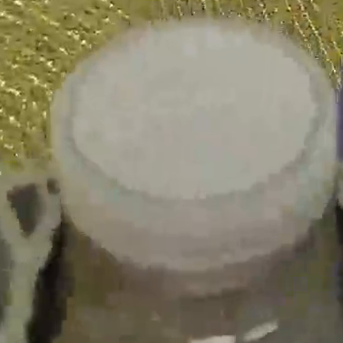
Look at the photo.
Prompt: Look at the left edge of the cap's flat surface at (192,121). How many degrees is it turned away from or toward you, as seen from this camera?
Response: away from me by 1 deg

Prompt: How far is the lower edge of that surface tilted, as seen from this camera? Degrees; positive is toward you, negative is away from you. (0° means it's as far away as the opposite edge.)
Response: 39

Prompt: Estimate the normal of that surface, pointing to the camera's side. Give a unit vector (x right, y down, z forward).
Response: (-0.02, -0.59, -0.81)

